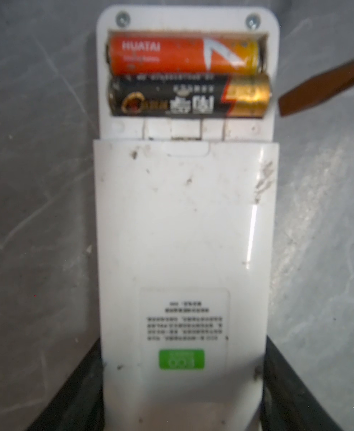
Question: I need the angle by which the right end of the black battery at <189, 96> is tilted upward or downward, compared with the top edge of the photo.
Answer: 1 degree down

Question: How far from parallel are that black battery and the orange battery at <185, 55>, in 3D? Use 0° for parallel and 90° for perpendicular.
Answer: 3 degrees

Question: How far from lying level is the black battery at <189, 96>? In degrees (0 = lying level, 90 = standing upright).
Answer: 1 degree

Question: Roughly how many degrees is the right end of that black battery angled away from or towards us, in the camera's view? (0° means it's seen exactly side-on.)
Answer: 1 degree towards

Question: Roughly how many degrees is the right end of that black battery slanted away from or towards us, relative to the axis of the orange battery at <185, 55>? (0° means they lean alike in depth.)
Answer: 3 degrees towards

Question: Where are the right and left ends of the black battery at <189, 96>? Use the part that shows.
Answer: <270, 98> and <108, 94>

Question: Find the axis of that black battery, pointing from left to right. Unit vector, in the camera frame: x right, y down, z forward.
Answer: [1.00, 0.03, -0.05]

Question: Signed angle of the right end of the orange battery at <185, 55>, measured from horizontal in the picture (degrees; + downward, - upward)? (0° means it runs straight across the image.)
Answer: 0

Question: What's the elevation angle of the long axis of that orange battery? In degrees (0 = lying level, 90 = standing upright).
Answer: 2 degrees

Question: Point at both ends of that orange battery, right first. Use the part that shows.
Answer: <263, 55> and <108, 55>

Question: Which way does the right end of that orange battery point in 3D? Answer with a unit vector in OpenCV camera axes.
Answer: [1.00, -0.01, -0.01]

